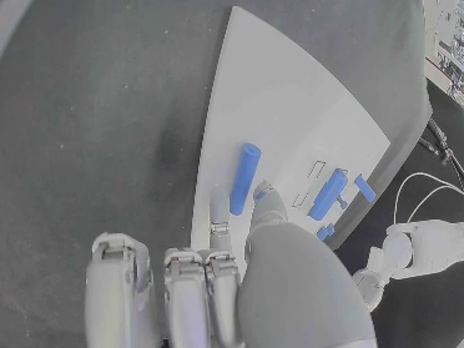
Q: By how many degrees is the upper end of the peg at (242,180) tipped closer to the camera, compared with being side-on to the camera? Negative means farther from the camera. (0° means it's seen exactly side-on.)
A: 37
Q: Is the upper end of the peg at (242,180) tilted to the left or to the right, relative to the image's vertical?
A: Right.
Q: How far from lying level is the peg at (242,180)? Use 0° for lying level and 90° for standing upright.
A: 3 degrees.
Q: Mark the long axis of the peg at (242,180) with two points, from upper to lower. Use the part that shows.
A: (253,145) and (232,214)
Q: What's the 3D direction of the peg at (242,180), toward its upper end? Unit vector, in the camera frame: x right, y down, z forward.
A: x=0.24, y=-0.78, z=-0.58
